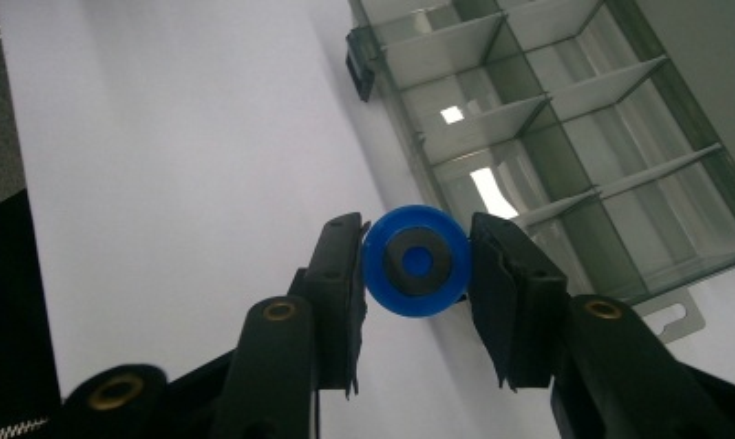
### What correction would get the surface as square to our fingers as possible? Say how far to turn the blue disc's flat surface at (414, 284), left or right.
turn it 3° right

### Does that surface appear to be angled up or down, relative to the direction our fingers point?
up

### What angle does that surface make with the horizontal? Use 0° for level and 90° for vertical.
18°

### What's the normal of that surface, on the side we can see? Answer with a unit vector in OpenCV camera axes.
x=-0.07, y=0.07, z=-1.00

